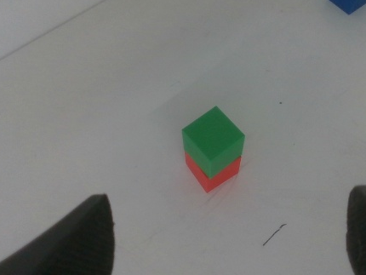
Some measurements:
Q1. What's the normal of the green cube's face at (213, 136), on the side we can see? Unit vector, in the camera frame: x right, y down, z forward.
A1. [-0.09, -0.45, -0.89]

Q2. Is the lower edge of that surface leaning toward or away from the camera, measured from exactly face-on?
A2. toward

